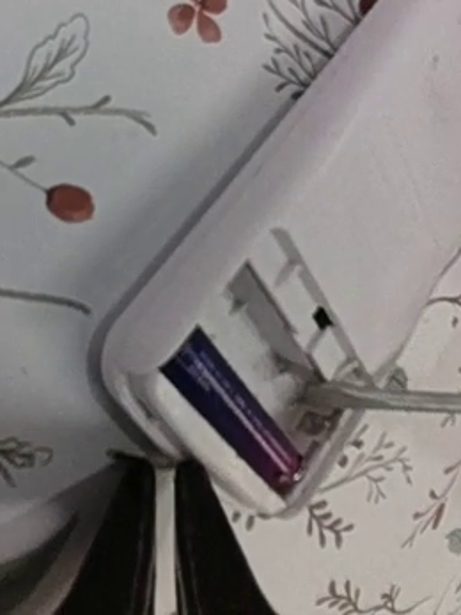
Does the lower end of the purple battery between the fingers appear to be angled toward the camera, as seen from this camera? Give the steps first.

Ends: lower <295, 482>; upper <175, 345>
Axis, upper to lower (right, down, forward): x=0.47, y=0.65, z=0.60
Result: no

